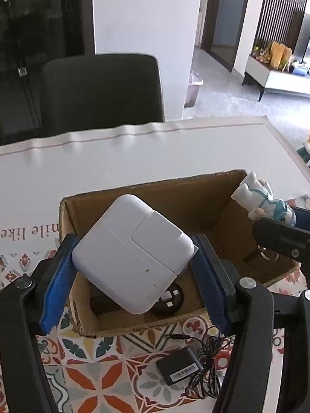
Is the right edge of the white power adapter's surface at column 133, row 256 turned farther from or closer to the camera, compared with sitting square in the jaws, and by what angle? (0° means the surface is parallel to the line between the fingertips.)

1° closer to the camera

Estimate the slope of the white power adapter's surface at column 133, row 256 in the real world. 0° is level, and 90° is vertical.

22°

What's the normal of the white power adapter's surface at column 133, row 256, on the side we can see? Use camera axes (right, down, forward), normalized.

x=0.08, y=-0.19, z=-0.98

